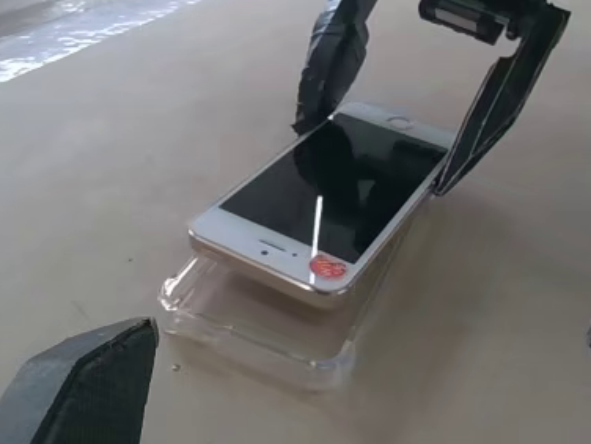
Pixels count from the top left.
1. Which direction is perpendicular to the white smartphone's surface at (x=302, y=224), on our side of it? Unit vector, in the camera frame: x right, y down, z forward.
x=0.09, y=-0.80, z=-0.59
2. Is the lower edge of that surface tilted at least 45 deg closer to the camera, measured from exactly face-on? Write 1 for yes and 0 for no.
1
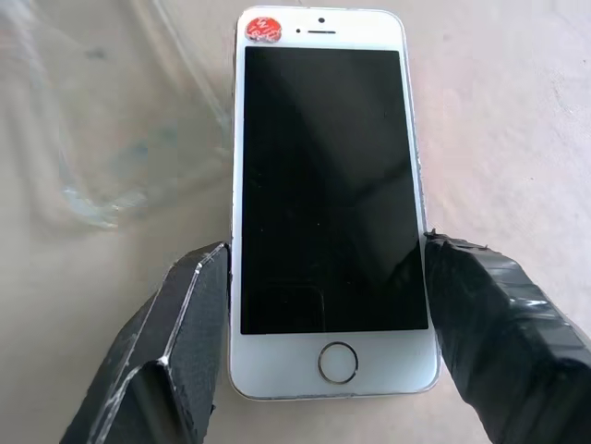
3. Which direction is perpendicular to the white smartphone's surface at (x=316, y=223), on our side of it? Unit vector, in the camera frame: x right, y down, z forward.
x=0.06, y=-0.25, z=-0.96
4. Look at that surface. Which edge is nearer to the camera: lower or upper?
the lower edge
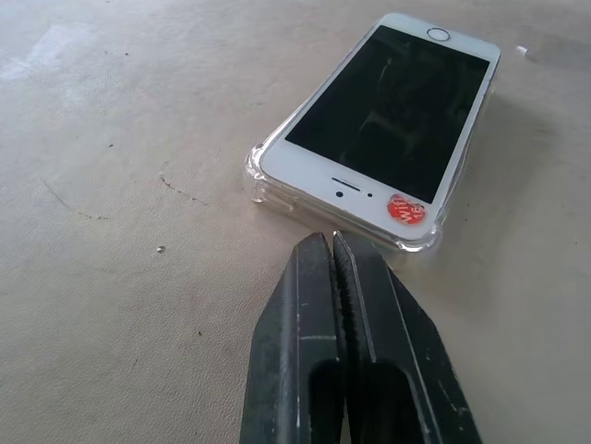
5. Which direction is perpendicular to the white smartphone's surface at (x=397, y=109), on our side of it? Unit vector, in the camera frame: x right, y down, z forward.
x=0.08, y=-0.54, z=-0.84
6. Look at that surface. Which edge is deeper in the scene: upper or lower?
the upper edge
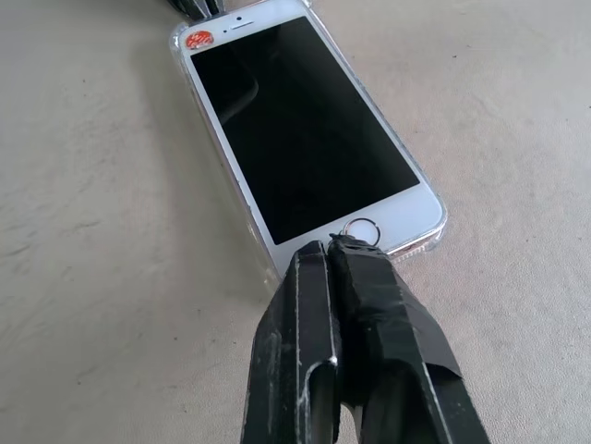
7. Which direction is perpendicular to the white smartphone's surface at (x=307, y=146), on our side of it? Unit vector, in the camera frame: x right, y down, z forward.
x=-0.03, y=-0.41, z=-0.91
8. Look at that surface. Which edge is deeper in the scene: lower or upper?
the upper edge
